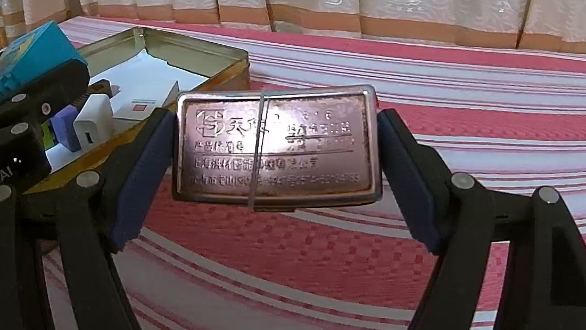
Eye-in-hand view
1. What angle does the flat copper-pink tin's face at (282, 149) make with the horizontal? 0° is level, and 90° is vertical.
37 deg
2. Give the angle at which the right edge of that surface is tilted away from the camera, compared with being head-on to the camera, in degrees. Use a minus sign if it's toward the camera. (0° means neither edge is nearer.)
-7
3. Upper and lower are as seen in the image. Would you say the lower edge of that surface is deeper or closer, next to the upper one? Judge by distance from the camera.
closer
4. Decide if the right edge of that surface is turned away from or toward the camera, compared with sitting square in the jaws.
toward the camera
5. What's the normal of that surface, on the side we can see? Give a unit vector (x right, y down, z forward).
x=-0.09, y=-0.18, z=-0.98
